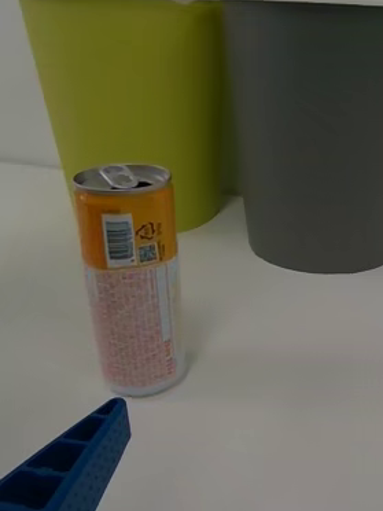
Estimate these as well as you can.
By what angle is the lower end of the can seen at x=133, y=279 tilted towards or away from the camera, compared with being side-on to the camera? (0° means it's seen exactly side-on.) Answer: 28 degrees away
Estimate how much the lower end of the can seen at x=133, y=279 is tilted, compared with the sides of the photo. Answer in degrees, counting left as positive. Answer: -6
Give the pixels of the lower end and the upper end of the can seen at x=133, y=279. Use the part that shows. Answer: x=145, y=394 and x=121, y=163
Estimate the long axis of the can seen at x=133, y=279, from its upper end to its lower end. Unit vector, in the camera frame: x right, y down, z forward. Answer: [0.04, 0.91, 0.42]
